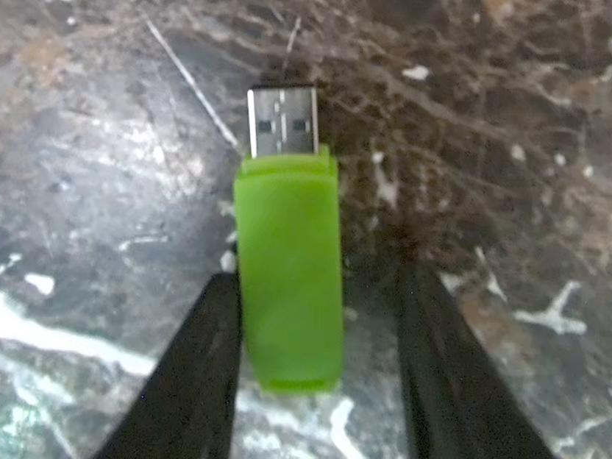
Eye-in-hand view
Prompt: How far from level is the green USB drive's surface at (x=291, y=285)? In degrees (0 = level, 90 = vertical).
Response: 5°

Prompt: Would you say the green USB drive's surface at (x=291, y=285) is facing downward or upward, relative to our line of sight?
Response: downward

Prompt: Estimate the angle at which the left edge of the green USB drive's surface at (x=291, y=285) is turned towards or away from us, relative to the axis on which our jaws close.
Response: 3° towards us

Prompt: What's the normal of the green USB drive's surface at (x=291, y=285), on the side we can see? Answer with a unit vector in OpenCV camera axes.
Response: (0.01, 0.48, -0.88)

